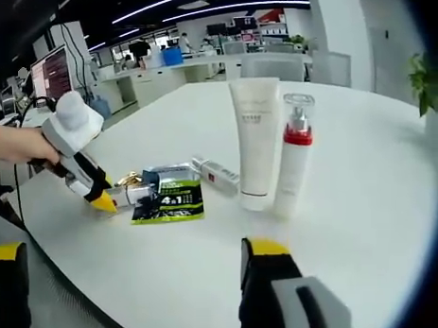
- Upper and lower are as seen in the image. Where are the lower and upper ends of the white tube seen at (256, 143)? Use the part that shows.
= (251, 210) and (252, 77)
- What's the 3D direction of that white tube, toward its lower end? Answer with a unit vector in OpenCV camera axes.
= (0.05, 0.87, 0.49)
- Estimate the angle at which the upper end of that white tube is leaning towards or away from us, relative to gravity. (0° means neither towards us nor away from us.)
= 5 degrees away from us
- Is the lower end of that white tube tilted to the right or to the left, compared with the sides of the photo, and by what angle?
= 0 degrees
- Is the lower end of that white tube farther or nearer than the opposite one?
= Farther
